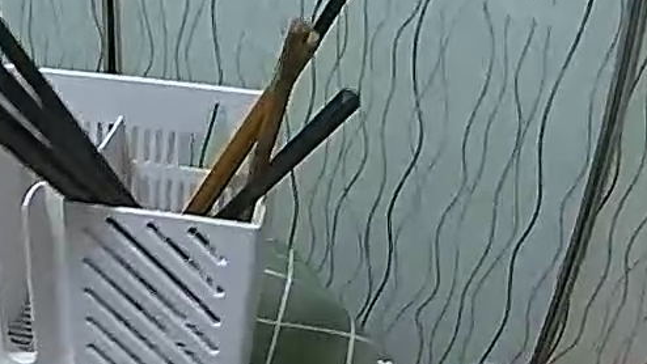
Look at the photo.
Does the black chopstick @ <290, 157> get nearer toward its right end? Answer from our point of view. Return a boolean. True
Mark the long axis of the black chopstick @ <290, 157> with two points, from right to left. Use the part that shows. <355, 92> and <224, 221>
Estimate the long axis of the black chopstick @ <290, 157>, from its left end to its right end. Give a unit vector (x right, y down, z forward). [0.50, -0.43, -0.75]
